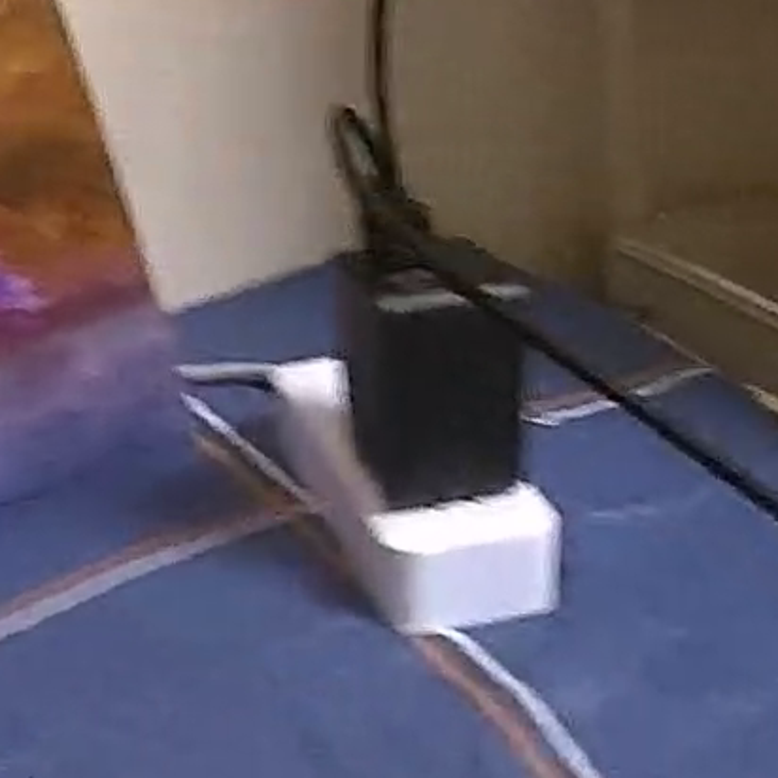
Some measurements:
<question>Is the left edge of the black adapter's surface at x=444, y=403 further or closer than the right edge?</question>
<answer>Closer</answer>
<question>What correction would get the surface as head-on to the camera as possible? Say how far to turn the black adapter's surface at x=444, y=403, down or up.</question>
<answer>Turn it up by 32°</answer>
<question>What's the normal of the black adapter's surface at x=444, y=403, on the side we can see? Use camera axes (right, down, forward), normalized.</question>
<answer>(0.23, 0.50, -0.83)</answer>
